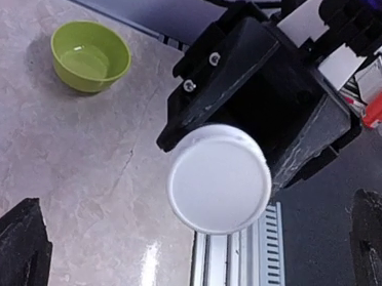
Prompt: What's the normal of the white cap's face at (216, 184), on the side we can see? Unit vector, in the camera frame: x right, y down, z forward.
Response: (-0.06, 0.12, -0.99)

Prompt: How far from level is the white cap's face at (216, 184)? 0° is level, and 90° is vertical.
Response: 51°

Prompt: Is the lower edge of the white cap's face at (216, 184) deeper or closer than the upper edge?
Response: deeper

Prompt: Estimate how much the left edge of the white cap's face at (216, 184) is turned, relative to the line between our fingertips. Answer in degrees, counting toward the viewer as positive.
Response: -3

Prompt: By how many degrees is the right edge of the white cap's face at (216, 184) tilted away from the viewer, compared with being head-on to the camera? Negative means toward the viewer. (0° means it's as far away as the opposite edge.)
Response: 0

